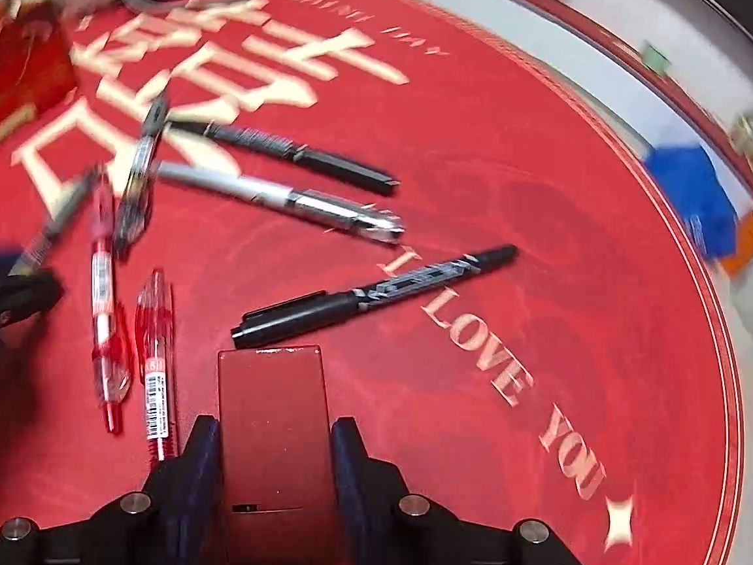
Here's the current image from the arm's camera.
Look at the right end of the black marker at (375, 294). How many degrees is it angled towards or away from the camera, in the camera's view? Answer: 25° away
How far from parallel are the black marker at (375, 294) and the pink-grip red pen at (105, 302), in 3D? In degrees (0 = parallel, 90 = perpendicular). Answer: 87°
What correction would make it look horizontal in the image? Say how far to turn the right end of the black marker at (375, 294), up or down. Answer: turn it 17° down
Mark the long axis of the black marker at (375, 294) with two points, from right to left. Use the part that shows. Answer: (518, 251) and (232, 337)
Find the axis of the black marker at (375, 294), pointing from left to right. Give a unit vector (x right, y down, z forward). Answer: (0.89, -0.26, 0.37)
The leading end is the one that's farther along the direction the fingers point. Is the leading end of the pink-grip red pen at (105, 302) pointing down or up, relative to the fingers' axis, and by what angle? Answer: 51° up
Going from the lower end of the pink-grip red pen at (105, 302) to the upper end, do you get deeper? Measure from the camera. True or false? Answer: true
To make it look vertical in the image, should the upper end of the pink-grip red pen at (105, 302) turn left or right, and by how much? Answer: turn it 4° right
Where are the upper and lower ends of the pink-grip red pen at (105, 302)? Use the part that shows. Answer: (103, 170) and (119, 433)
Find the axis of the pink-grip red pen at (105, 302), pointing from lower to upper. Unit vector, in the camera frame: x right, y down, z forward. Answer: (-0.35, -0.84, 0.41)
